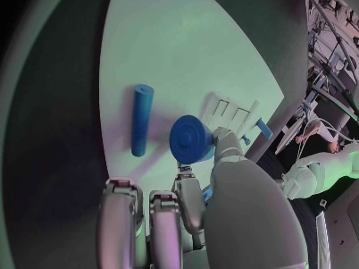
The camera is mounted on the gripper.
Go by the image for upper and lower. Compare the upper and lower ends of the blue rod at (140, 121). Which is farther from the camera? Lower.
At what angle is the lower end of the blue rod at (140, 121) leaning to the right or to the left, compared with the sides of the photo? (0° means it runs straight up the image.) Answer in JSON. {"direction": "left", "degrees": 6}
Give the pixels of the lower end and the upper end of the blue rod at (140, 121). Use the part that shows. (137, 156) and (145, 85)
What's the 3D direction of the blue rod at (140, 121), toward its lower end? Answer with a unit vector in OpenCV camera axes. x=-0.30, y=0.79, z=0.54
